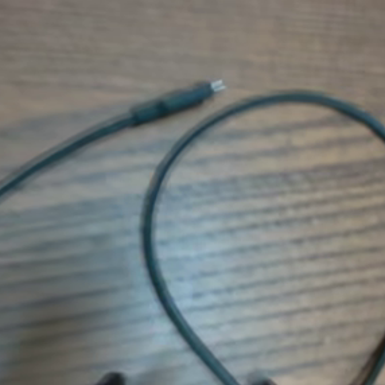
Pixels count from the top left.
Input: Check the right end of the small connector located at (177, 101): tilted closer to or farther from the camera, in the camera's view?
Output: farther
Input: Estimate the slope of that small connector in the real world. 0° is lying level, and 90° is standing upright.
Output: 3 degrees
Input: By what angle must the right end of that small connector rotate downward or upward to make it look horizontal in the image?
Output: turn it down by 20 degrees
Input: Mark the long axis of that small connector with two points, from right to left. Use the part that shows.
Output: (224, 84) and (131, 118)
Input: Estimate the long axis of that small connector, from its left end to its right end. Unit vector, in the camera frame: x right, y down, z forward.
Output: x=0.88, y=-0.38, z=0.28
